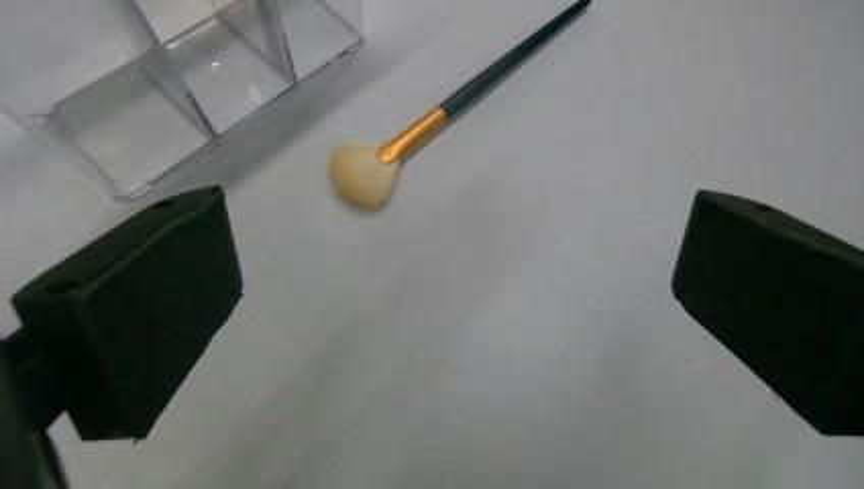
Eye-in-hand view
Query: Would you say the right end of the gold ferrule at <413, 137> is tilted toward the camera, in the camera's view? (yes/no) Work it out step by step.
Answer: Ends: right <446, 114>; left <381, 160>
Axis, left to right (right, down, forward): (0.73, -0.61, 0.30)
Result: no
